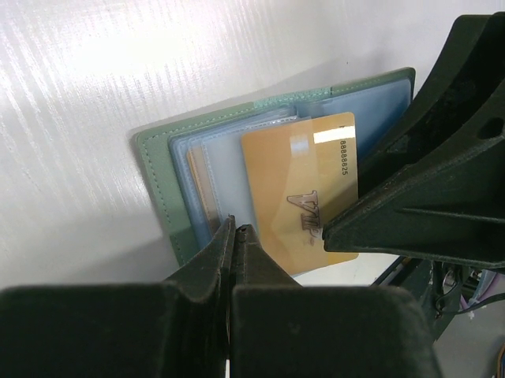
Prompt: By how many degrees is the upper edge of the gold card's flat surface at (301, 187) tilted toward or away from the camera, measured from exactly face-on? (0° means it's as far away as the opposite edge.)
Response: 21 degrees toward.

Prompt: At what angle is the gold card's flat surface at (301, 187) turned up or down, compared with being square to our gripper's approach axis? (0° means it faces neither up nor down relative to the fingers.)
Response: 29 degrees up.

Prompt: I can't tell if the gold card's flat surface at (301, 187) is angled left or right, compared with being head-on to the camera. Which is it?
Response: Right.

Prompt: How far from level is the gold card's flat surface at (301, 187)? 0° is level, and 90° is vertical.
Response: 34 degrees.

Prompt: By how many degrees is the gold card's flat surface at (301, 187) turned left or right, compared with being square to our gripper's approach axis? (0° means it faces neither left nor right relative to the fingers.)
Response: 5 degrees right.

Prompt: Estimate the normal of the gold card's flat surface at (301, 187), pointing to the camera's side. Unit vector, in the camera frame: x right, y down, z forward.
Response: x=0.07, y=0.35, z=-0.93

